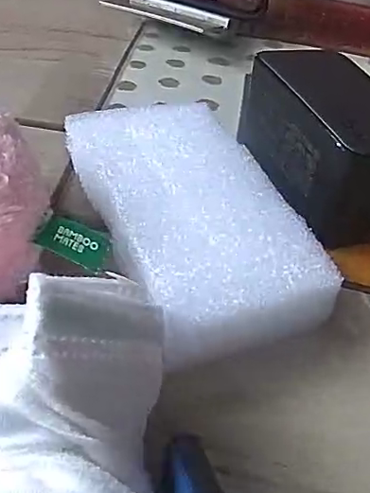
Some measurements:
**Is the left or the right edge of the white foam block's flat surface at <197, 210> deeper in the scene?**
right

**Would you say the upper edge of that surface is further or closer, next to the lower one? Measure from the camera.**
further

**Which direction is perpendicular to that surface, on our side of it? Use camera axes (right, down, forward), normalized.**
x=0.16, y=-0.70, z=-0.70

